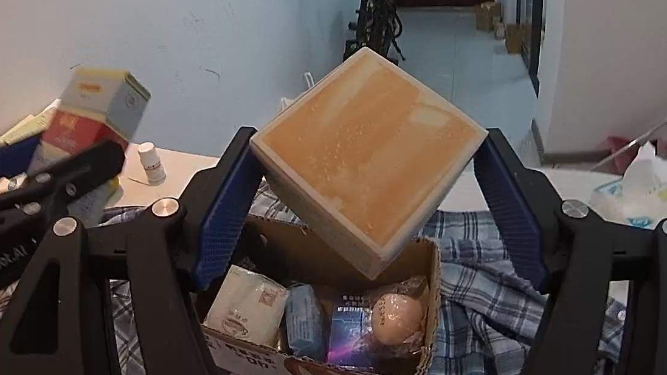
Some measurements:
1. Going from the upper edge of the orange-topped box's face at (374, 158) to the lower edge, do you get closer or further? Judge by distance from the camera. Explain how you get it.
Normal (right, down, forward): [-0.03, -0.31, -0.95]
Result: closer
